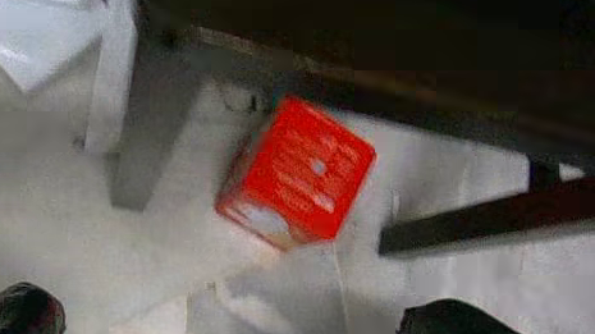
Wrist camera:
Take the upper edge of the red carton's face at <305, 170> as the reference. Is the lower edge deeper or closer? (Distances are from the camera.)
Closer.

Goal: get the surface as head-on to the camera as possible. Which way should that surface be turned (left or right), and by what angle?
Turn it left by 22 deg.

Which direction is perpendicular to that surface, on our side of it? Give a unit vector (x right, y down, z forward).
(0.36, -0.17, -0.92)

